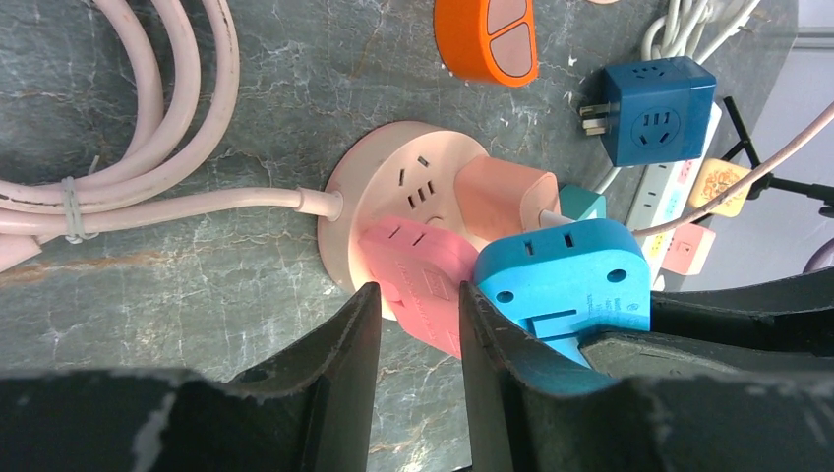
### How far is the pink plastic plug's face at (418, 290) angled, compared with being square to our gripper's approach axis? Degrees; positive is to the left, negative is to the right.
39

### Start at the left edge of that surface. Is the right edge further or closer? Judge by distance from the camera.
closer

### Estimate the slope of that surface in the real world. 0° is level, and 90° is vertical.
81 degrees

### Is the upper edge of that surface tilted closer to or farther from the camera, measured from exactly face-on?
closer

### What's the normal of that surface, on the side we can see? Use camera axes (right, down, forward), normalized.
[-0.63, 0.54, -0.56]

